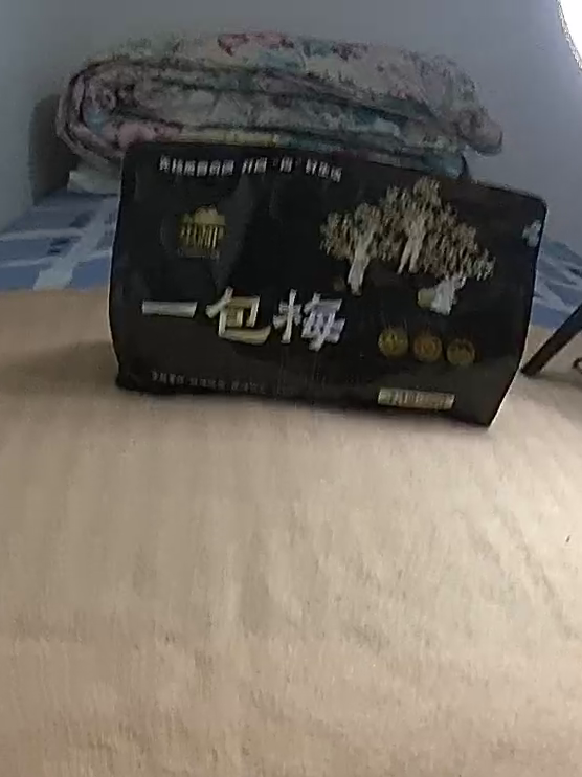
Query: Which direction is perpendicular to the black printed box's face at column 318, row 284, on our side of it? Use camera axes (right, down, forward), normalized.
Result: (0.06, 0.22, -0.97)
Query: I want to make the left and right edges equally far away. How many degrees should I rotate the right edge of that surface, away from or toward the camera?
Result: Turn it 6 degrees toward the camera.
